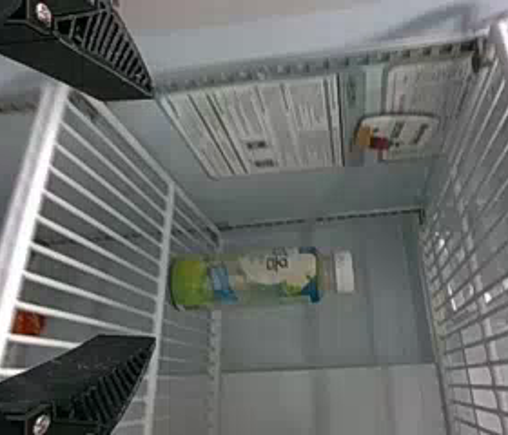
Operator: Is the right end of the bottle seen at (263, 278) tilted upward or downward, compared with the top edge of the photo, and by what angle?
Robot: Up by 5°.
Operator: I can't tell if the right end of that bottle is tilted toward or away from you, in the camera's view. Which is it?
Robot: Toward.
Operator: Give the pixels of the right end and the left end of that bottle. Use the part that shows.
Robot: (352, 270) and (169, 286)
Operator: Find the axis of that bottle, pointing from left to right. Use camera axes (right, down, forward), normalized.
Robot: (0.98, -0.10, -0.16)
